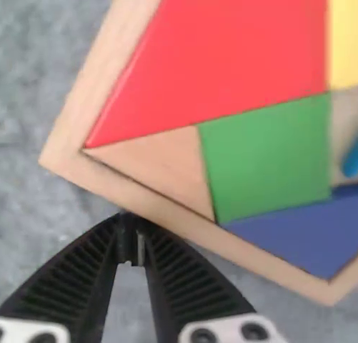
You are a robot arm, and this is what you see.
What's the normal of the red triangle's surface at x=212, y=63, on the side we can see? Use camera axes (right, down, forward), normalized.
x=0.07, y=0.38, z=-0.92
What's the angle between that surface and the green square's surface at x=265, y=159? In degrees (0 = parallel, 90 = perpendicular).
2 deg
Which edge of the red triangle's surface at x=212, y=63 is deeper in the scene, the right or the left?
the right edge
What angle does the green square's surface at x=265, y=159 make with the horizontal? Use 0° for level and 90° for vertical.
2 deg
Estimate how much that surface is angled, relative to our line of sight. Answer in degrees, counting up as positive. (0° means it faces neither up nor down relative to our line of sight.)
-21
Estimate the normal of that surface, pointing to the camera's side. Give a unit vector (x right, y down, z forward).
x=0.04, y=0.37, z=-0.93
